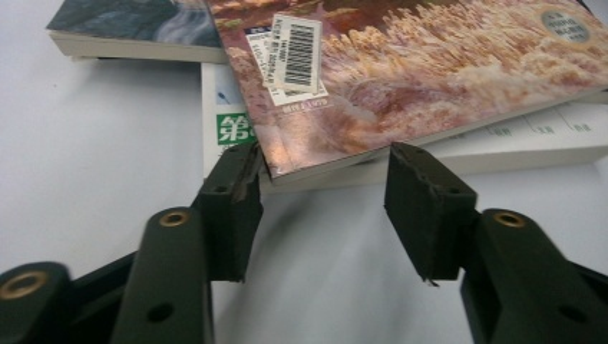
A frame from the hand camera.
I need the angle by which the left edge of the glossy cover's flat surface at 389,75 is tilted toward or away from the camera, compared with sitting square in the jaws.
7° toward the camera

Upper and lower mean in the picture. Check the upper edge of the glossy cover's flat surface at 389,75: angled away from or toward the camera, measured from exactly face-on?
away from the camera

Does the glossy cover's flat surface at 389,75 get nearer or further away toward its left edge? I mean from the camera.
nearer

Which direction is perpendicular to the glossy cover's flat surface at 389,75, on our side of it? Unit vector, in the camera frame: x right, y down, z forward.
[0.13, -0.43, -0.90]

